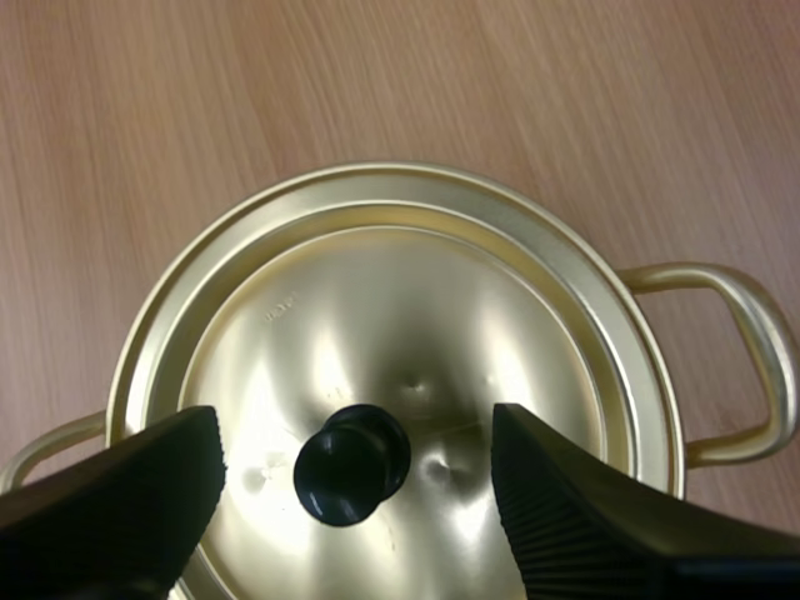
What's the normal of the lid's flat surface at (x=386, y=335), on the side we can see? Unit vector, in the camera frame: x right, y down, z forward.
x=-0.13, y=-0.07, z=-0.99
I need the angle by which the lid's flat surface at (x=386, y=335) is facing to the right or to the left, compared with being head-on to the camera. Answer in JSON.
{"direction": "left", "degrees": 9}
